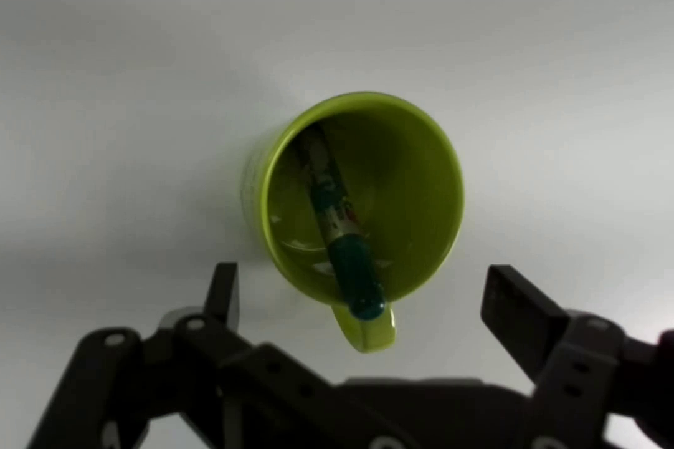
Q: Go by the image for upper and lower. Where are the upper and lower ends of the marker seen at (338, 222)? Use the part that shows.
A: (306, 127) and (371, 319)
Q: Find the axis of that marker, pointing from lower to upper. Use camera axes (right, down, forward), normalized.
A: [-0.25, -0.76, 0.60]
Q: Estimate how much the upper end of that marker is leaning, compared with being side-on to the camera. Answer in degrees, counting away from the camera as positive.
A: 39
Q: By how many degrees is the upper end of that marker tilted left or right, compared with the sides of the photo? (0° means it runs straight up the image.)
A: Left by 19°
